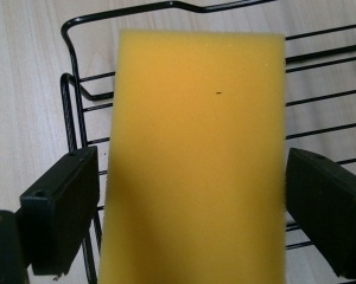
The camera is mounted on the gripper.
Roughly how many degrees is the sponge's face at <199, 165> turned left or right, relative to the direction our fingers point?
Left by 2°.

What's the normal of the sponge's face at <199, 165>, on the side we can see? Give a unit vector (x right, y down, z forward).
x=0.02, y=-0.14, z=-0.99

